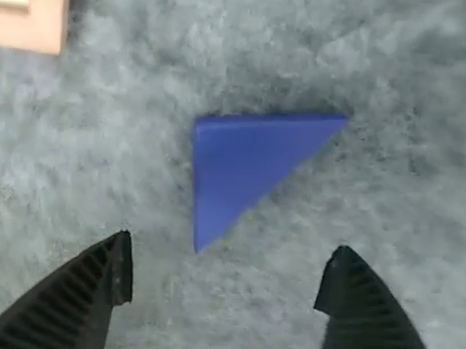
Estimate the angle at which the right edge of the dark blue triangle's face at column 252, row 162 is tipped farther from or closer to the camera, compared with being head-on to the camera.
farther from the camera by 13 degrees
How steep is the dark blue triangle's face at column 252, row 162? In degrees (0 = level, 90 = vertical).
1 degree
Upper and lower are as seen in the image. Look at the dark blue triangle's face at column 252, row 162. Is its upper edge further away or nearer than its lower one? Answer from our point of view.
nearer
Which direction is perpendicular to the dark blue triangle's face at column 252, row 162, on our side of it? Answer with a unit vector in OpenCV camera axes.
[0.16, 0.42, -0.89]
